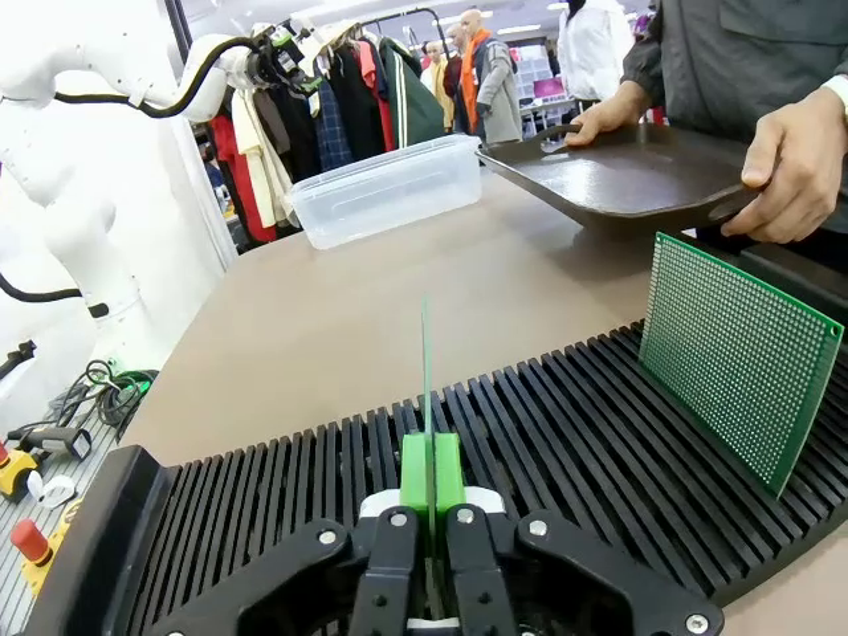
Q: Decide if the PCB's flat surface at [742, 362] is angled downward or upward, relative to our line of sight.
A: down
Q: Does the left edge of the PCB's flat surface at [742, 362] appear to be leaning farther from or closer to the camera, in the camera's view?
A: farther
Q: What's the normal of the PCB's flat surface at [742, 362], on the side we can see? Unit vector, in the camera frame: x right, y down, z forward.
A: [-0.99, 0.10, -0.14]
